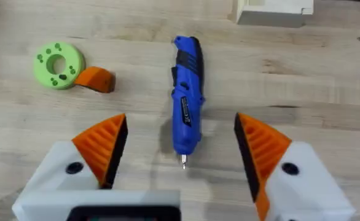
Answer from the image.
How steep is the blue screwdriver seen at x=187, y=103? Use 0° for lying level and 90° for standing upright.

3 degrees

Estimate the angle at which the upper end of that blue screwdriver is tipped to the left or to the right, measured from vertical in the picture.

right by 3 degrees

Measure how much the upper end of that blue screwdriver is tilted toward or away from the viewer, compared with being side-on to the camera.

away by 9 degrees

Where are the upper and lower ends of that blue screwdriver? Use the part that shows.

x=191, y=36 and x=183, y=169

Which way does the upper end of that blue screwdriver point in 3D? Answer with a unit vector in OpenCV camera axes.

x=0.06, y=-0.99, z=0.11

